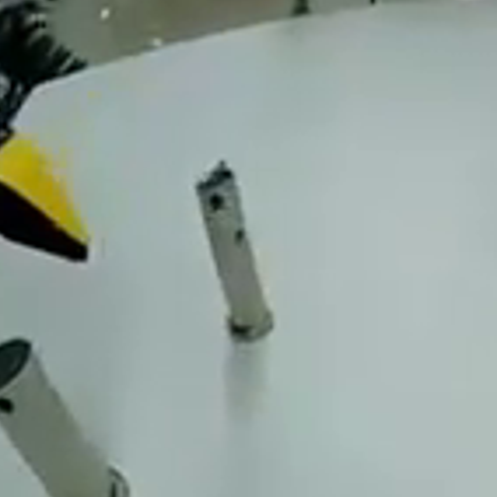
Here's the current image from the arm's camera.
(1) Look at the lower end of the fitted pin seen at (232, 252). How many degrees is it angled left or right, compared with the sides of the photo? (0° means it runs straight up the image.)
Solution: right by 15°
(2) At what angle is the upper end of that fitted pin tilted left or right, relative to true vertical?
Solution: 0°
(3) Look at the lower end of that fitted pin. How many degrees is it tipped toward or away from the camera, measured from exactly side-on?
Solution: away by 34°
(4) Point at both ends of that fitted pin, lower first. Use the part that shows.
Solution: (256, 339) and (210, 166)
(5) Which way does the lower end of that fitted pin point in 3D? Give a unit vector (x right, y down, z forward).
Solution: x=0.21, y=0.80, z=0.56
